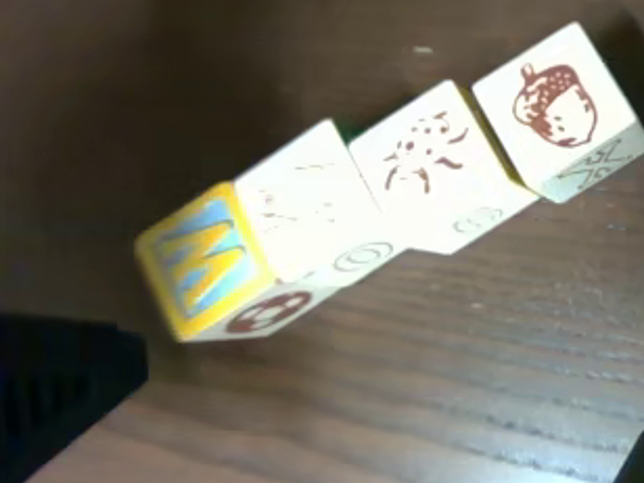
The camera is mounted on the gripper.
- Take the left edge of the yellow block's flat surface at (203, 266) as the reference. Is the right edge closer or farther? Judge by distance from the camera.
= closer
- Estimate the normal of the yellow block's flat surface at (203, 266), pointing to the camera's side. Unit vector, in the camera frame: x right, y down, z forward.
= [-0.55, -0.05, -0.83]
